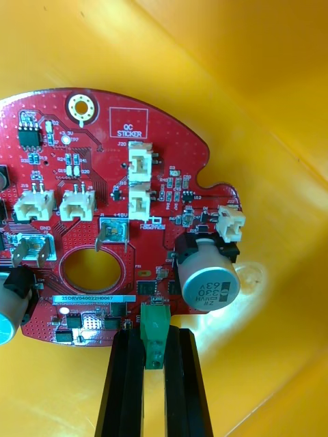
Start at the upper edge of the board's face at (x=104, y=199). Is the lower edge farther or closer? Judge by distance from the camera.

farther

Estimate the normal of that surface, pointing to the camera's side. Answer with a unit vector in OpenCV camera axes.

[0.10, 0.44, -0.89]

